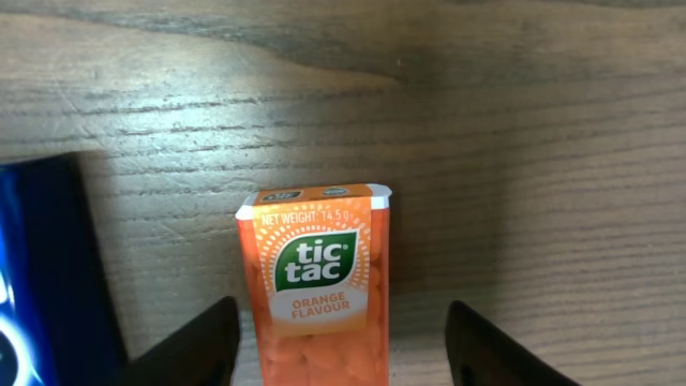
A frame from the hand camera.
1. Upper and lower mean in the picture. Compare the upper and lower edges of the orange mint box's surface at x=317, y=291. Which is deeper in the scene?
The lower edge
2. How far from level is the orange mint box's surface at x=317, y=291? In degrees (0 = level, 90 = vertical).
3°
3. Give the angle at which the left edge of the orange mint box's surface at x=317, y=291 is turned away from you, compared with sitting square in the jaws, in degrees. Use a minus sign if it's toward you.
-8
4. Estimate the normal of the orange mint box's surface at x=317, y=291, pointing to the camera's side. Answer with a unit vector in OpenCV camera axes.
x=0.09, y=0.23, z=-0.97
